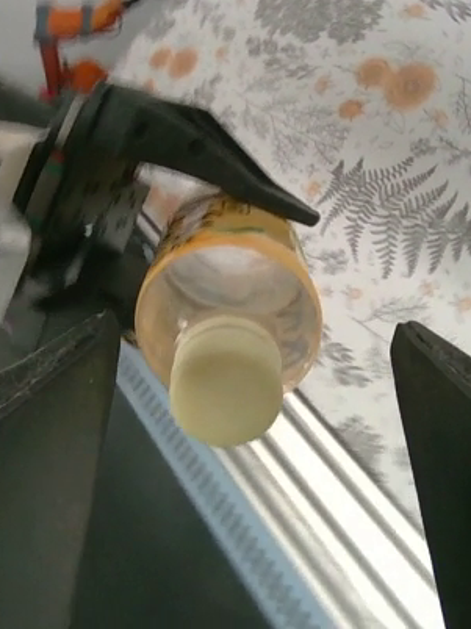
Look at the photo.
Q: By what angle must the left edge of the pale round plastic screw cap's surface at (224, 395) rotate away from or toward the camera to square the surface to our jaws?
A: Turn it away from the camera by 5 deg
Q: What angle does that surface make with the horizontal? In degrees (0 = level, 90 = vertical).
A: 46 deg
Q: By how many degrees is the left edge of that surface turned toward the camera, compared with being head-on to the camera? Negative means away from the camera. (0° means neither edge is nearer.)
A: 2
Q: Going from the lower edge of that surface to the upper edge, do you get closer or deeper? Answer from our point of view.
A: Closer
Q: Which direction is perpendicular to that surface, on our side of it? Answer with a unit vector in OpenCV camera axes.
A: x=0.04, y=0.27, z=-0.96
